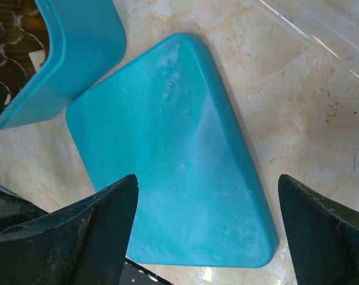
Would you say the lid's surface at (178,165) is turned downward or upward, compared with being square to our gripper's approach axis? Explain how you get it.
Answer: Normal (right, down, forward): [-0.61, 0.26, -0.75]
Fingers: [0.09, -0.76, 0.65]
Result: upward
